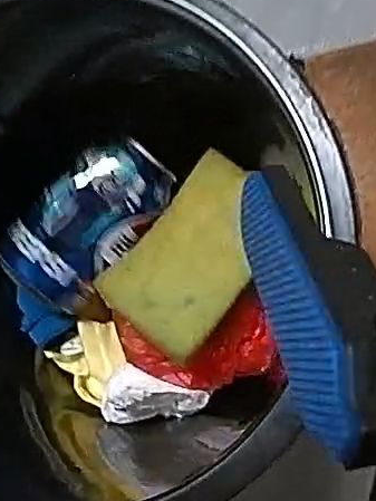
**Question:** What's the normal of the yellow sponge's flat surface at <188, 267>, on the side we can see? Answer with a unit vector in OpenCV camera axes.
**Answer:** x=-0.18, y=0.01, z=-0.98

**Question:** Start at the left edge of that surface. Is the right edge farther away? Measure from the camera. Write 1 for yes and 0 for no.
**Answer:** 0

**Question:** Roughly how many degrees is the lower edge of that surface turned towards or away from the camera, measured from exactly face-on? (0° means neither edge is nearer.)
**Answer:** 2 degrees away from the camera

